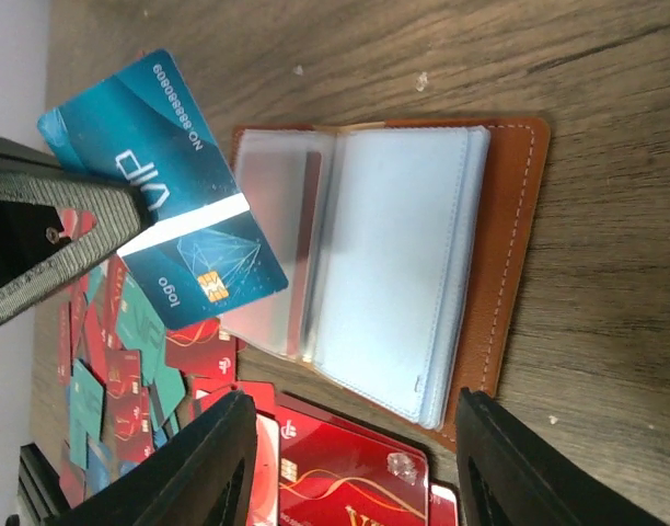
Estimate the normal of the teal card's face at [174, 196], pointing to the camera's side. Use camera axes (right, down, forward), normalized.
[-0.12, 0.33, -0.94]
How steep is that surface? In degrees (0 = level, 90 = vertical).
44 deg
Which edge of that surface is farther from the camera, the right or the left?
left
